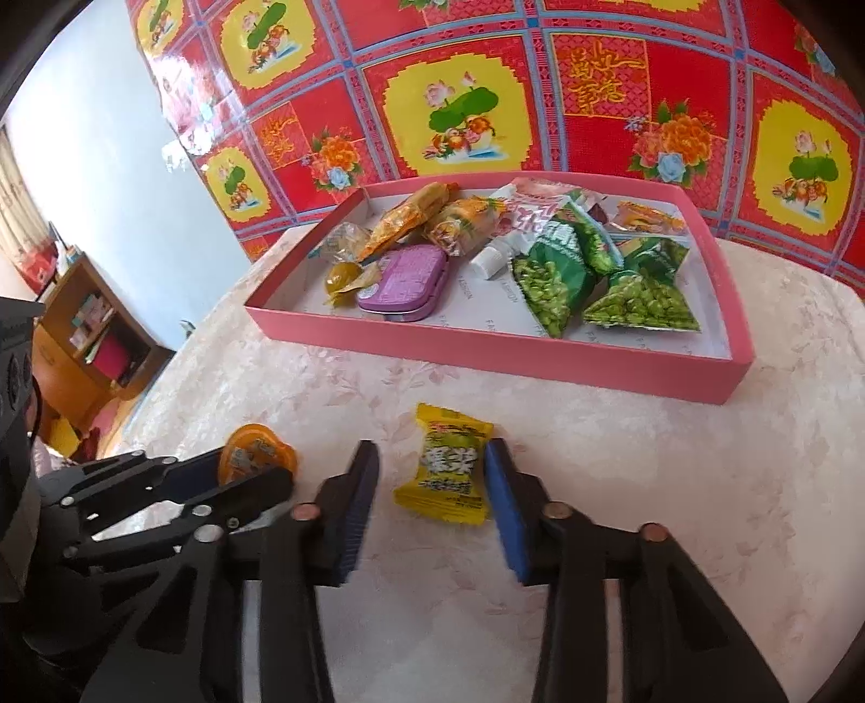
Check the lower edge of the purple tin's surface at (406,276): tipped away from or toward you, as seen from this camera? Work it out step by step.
Normal (right, down, forward): [-0.21, -0.60, -0.77]
Result: toward

